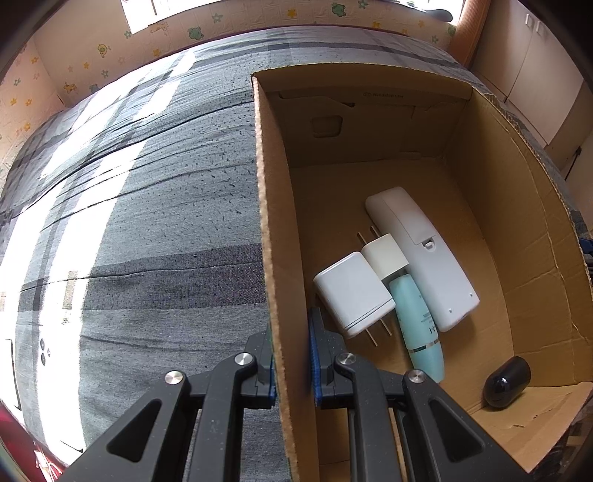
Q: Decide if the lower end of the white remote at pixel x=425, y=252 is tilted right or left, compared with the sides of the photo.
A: right
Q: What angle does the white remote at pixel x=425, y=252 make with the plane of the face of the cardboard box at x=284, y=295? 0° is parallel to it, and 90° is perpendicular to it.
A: 16 degrees
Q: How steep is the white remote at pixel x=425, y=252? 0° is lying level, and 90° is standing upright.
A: 3 degrees
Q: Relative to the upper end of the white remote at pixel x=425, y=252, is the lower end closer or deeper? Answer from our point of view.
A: closer
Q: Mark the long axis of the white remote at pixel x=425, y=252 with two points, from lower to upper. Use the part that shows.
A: x=462, y=321 and x=380, y=187
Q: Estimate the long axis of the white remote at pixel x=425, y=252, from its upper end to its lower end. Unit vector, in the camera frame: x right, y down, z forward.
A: (0.37, 0.80, -0.48)
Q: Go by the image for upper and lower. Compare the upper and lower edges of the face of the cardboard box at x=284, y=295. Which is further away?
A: the upper edge
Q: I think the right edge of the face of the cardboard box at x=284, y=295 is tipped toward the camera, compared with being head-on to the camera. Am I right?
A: no
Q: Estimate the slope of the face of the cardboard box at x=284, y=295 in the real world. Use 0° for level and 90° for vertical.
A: 76 degrees
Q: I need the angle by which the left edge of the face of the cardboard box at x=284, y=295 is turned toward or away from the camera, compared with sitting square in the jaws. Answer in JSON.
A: {"direction": "toward", "degrees": 71}
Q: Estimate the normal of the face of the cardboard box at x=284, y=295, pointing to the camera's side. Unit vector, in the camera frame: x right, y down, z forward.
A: (0.95, -0.22, -0.21)
